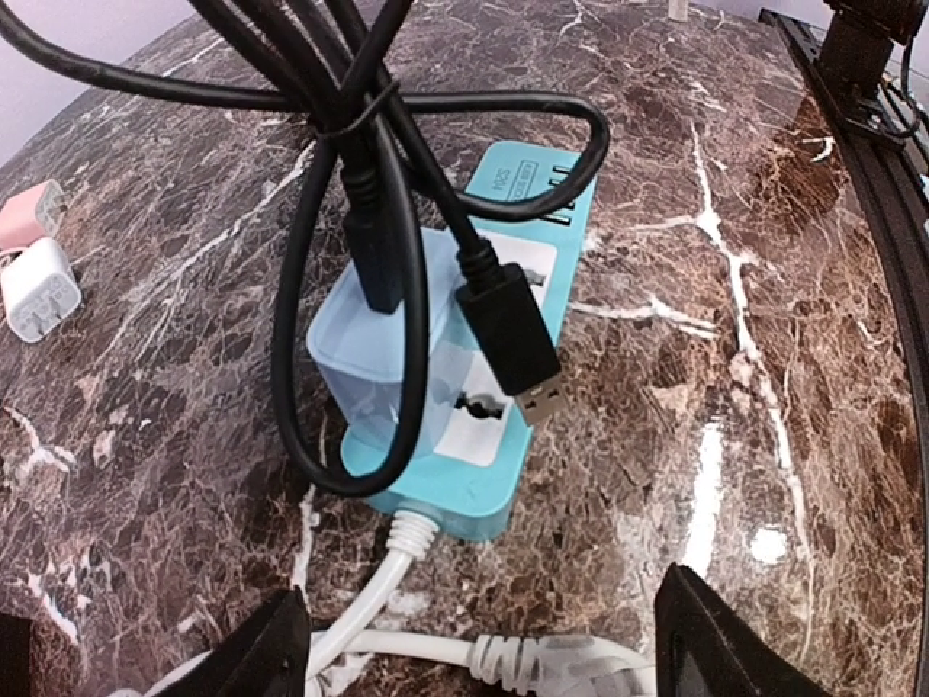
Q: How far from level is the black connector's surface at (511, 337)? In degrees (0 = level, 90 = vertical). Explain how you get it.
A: Normal (right, down, forward): (0.26, 0.45, -0.85)
Up: (-0.03, -0.55, -0.84)
Result: 63°
